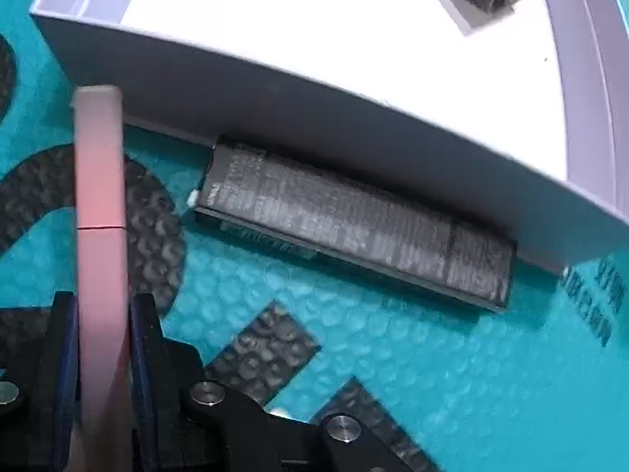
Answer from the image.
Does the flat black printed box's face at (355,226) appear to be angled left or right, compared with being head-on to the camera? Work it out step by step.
Normal (right, down, forward): [0.24, -0.17, -0.96]
Result: Right.
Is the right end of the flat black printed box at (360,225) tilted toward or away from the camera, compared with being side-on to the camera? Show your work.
Ends: right (514,278); left (200,175)
Axis, left to right (right, down, forward): [0.94, 0.30, 0.18]
Result: Away.
